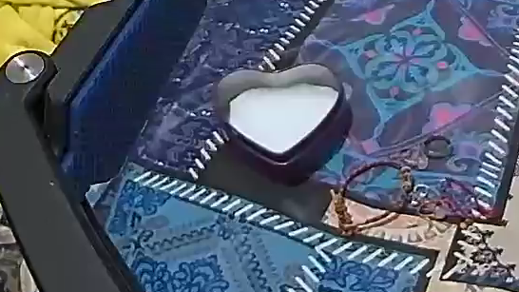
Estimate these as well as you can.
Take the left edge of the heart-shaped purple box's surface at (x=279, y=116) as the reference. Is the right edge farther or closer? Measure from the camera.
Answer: Closer.
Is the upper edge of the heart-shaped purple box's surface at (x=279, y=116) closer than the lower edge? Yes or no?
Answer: No.
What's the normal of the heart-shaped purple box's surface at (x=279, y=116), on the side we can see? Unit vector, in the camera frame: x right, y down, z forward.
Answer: (-0.30, -0.73, -0.62)
